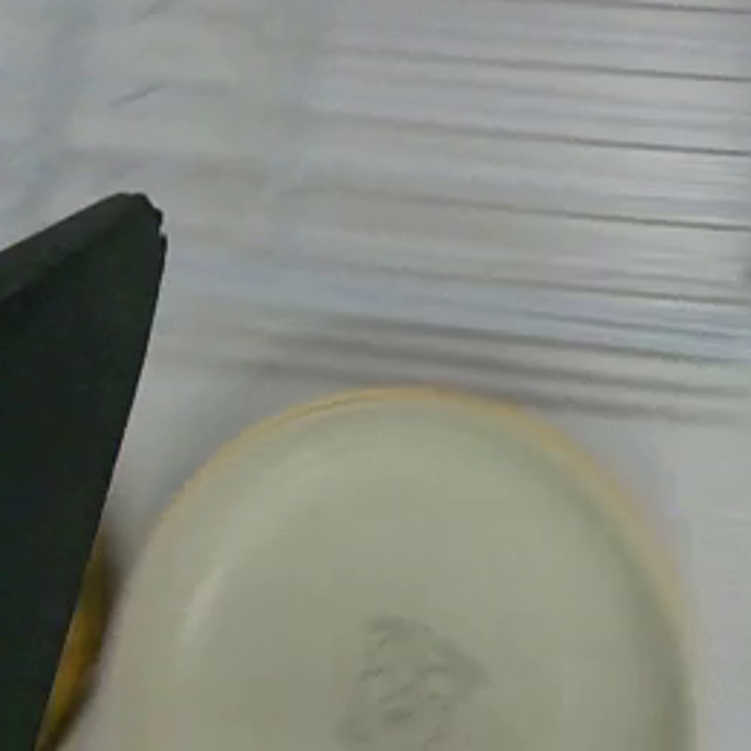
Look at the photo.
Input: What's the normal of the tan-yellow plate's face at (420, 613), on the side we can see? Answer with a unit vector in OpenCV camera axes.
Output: [-0.23, 0.02, -0.97]
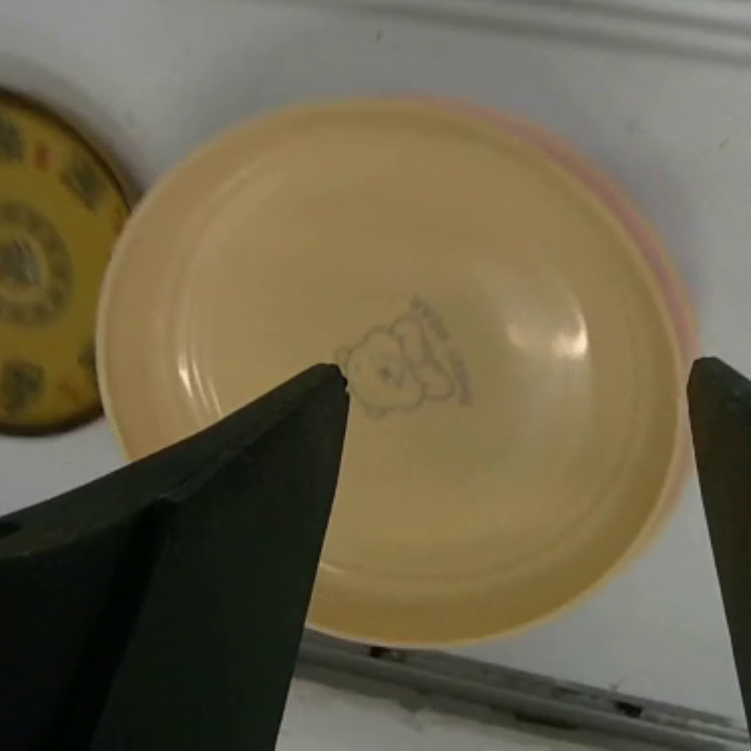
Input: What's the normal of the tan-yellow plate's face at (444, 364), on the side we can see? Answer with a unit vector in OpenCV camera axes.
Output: [-0.31, 0.38, -0.87]
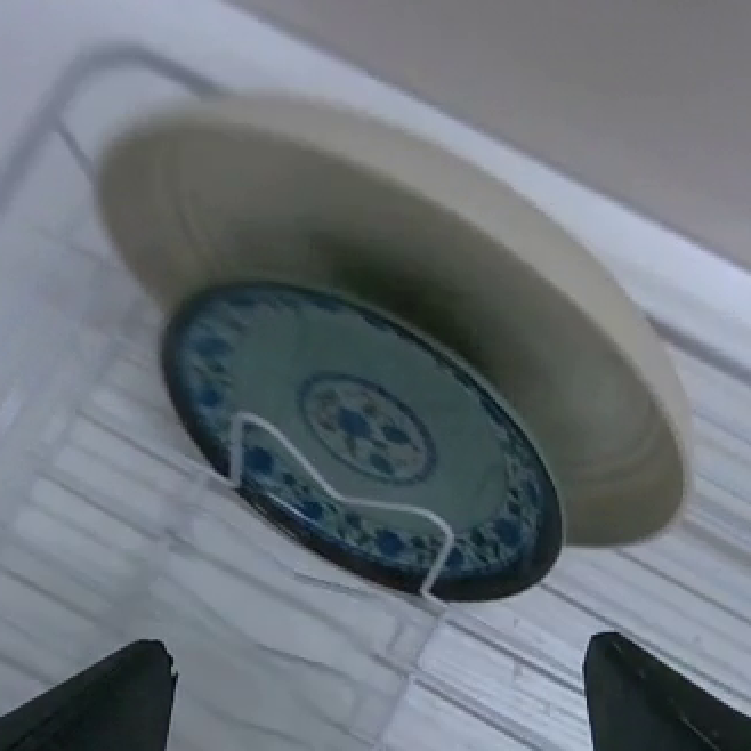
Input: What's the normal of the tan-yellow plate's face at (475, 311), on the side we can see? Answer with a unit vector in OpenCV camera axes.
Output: [-0.56, 0.74, -0.37]
